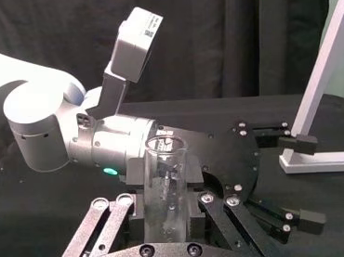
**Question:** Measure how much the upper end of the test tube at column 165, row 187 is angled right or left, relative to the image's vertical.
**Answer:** 2° right

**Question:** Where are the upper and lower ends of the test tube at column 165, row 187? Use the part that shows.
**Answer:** column 167, row 135 and column 163, row 244

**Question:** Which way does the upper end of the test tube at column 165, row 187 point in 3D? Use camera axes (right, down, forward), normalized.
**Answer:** (0.03, -1.00, -0.04)

